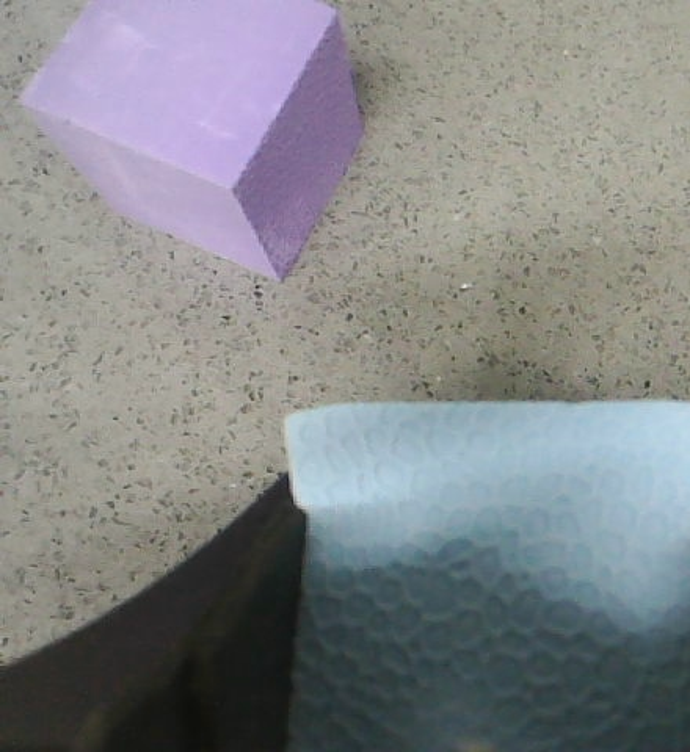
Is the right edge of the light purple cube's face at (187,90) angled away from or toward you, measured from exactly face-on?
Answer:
toward
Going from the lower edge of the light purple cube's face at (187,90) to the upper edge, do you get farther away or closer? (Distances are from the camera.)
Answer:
farther away
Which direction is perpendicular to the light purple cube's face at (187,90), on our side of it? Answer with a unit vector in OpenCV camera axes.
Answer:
(-0.11, -0.25, -0.96)
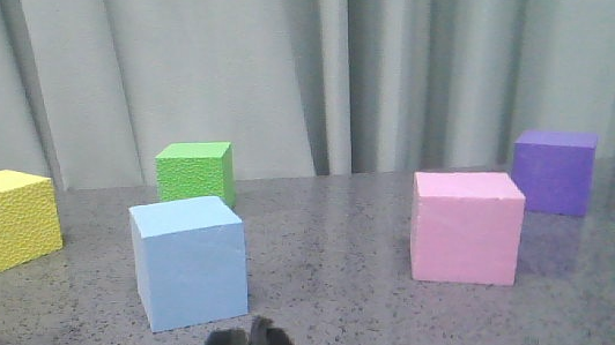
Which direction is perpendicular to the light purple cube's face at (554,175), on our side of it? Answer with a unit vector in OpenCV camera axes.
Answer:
(-0.44, 0.24, -0.86)
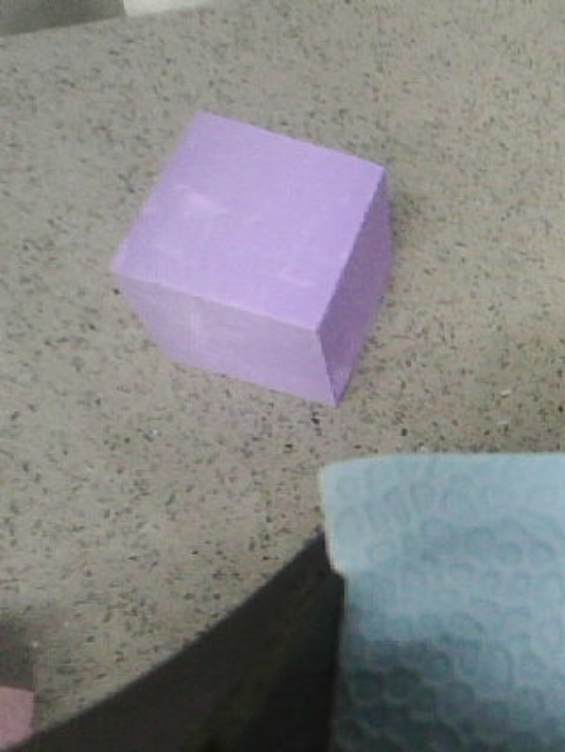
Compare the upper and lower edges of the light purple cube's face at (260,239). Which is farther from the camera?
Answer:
upper
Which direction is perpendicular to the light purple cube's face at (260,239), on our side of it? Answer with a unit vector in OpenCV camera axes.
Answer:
(-0.13, -0.39, -0.91)
